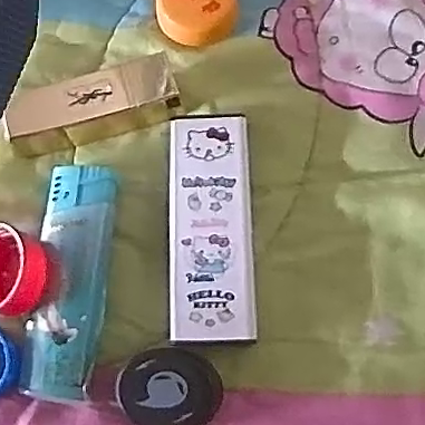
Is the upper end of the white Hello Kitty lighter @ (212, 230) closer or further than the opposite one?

further

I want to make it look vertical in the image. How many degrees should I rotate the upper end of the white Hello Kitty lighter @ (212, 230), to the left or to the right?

turn it 1° to the left

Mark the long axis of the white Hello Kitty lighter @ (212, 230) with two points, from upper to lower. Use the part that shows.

(214, 116) and (210, 342)

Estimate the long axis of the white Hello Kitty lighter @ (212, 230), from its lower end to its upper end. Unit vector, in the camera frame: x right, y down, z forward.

(0.02, -0.98, 0.21)

